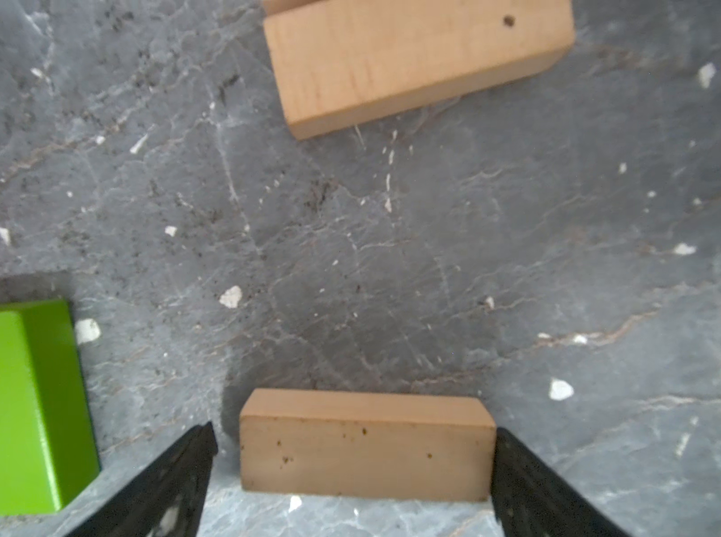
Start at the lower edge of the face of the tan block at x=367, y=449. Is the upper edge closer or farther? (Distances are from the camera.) closer
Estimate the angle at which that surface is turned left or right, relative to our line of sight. right by 2°
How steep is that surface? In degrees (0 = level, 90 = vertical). 2°
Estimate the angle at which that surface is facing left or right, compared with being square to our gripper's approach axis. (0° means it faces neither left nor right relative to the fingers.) left by 2°
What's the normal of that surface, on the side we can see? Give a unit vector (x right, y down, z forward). x=0.01, y=0.09, z=-1.00
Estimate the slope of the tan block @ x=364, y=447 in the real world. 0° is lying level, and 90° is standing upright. 0°
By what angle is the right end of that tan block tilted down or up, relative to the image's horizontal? down by 3°
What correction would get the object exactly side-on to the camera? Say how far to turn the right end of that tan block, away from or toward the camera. turn it toward the camera by 3°
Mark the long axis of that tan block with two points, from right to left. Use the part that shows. x=500, y=453 and x=235, y=440
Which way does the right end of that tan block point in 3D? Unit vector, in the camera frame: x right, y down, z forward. x=1.00, y=0.04, z=0.01
